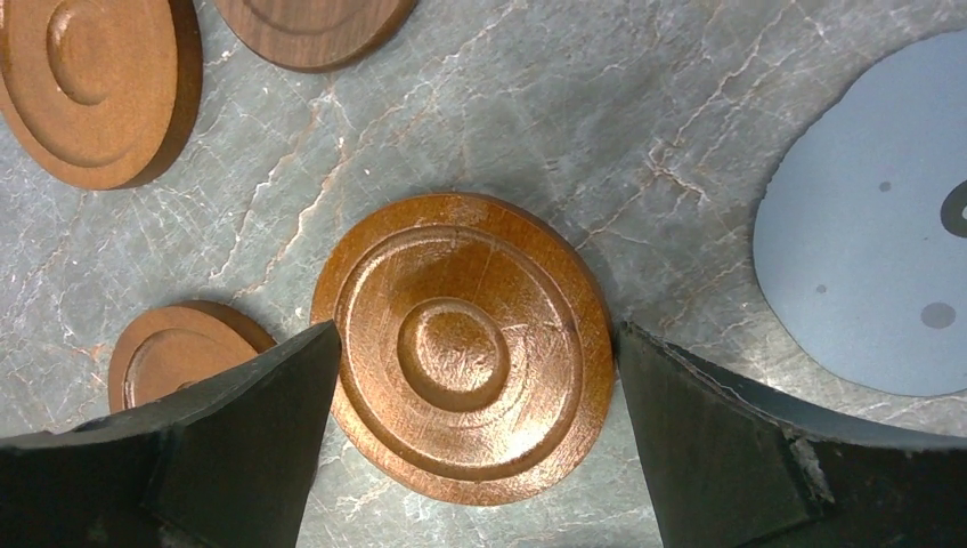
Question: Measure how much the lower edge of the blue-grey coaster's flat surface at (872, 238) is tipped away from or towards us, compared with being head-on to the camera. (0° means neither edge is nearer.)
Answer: Away by 9°

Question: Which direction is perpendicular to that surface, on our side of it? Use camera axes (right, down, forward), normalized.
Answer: [-0.31, 0.21, -0.93]

